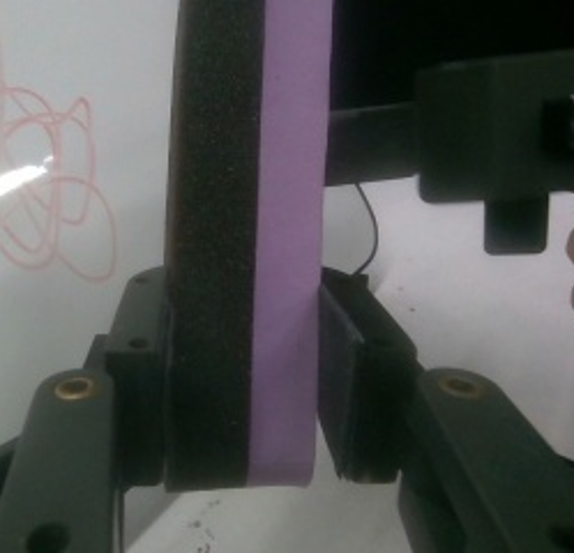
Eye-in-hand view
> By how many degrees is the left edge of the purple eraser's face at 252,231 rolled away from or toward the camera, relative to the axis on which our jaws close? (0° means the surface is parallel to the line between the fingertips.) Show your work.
Normal (right, down, forward): [0.26, 0.01, -0.97]
Line between the fingertips: [0.98, 0.00, 0.19]
Result: toward by 4 degrees
